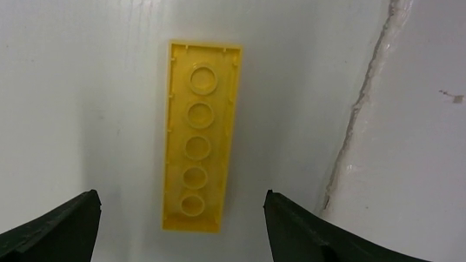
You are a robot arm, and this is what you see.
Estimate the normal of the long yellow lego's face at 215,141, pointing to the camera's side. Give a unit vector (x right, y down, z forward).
(0.09, 0.28, -0.96)

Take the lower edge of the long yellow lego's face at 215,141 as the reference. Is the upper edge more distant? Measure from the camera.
No

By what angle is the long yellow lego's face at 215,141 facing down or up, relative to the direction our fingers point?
30 degrees up

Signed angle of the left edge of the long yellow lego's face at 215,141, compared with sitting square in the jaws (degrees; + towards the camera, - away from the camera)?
-1

